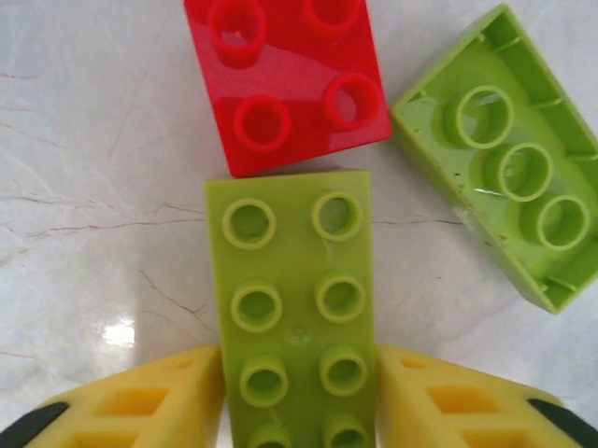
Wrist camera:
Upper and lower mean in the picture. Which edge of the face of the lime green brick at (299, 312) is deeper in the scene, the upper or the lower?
the lower edge
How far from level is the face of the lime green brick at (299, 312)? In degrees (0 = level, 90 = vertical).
3 degrees
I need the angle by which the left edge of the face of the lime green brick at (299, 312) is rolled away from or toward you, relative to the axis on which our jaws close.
toward me by 5 degrees
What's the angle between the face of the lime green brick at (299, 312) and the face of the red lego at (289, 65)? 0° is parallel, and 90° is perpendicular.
4 degrees
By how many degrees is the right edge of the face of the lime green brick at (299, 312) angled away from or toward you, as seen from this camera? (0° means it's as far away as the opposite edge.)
away from me by 6 degrees
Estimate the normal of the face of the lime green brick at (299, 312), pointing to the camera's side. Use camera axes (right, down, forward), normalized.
x=0.10, y=0.15, z=-0.98
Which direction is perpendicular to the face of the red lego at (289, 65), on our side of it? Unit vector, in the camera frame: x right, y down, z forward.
x=0.14, y=0.20, z=-0.97
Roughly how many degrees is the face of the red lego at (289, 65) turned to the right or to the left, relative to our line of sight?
to the right by 7 degrees
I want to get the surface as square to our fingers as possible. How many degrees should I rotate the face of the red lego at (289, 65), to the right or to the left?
turn it to the left by 7 degrees
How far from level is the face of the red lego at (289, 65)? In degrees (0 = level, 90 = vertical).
2 degrees
